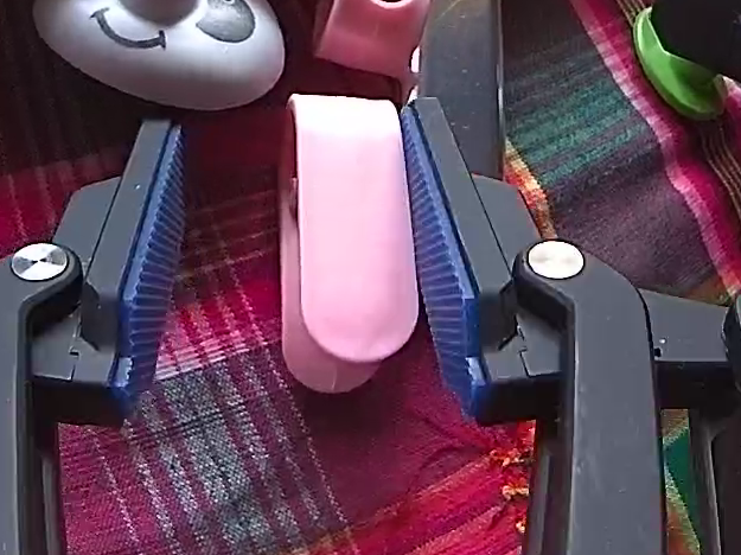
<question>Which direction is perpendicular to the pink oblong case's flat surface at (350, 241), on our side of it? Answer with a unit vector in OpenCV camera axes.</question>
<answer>(0.32, -0.25, -0.92)</answer>
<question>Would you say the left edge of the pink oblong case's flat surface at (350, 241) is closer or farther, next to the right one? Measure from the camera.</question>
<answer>closer</answer>
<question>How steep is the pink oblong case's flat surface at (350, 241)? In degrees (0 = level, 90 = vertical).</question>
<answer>3 degrees</answer>
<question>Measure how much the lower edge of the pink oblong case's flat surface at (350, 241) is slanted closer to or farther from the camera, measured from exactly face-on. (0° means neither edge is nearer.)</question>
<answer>18 degrees closer</answer>
